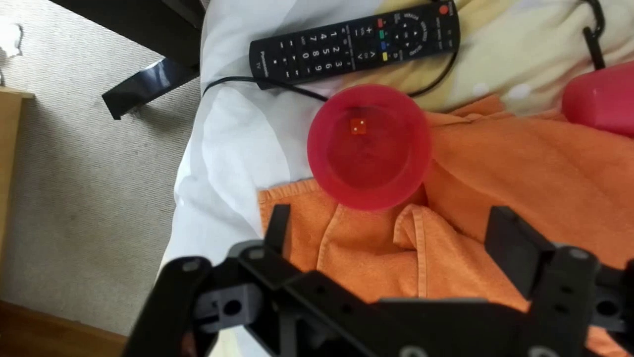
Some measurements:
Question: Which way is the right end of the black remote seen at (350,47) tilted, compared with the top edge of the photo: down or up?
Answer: Up.

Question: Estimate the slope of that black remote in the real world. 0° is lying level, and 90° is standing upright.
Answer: 2 deg.

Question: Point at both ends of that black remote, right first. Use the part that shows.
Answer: (459,26) and (250,66)

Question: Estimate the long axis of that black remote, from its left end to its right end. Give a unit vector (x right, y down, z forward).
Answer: (0.98, -0.15, -0.11)

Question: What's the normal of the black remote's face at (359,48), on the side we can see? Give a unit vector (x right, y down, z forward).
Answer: (-0.08, 0.22, -0.97)

